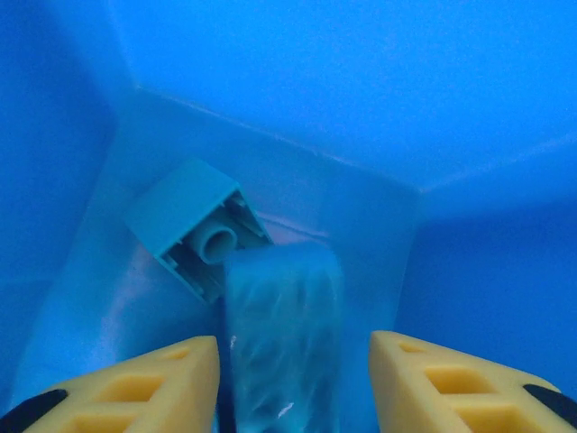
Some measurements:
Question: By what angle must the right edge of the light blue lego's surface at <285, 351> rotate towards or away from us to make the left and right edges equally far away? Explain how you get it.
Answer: Normal (right, down, forward): x=0.17, y=0.04, z=-0.99
Result: turn it towards us by 10 degrees

